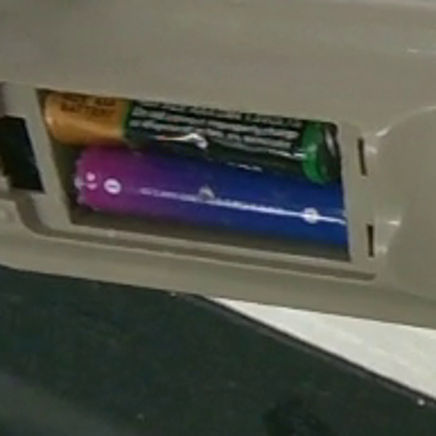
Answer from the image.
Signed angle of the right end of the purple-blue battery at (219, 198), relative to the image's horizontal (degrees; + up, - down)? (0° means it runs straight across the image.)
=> -9
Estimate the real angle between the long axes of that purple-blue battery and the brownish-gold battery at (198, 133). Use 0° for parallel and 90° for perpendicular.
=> 0°
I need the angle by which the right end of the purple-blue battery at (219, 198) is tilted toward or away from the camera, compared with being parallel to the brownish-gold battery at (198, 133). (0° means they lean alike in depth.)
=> 0°
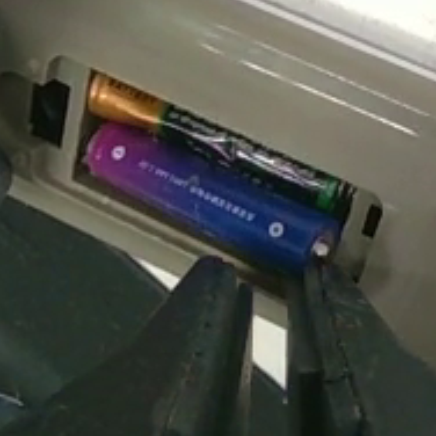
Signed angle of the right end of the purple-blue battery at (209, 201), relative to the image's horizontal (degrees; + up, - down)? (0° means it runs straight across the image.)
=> -26
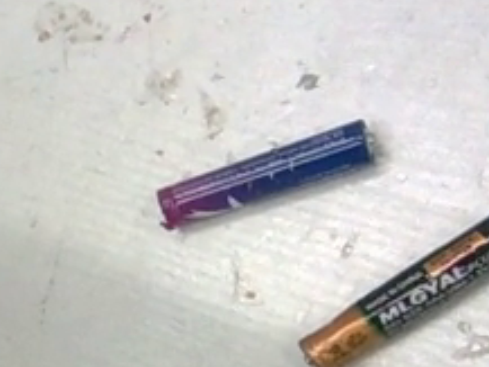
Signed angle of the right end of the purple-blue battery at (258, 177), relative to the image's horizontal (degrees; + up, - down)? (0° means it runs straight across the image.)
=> 19
